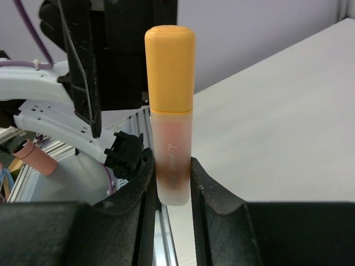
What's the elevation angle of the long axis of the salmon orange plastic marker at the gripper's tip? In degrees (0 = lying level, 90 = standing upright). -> 61 deg
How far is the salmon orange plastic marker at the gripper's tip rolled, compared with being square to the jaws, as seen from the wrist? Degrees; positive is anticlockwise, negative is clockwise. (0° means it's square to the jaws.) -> -1
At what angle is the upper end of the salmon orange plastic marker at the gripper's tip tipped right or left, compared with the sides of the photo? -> 0 deg
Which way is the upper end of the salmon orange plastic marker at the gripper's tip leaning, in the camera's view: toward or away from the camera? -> Toward the camera
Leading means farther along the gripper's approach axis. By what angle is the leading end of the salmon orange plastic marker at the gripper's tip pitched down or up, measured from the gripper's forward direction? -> 71 deg up
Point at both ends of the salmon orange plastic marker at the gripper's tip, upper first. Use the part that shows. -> (171, 25) and (171, 205)
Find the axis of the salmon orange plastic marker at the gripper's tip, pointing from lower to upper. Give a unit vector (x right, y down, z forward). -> x=0.01, y=-0.87, z=-0.50
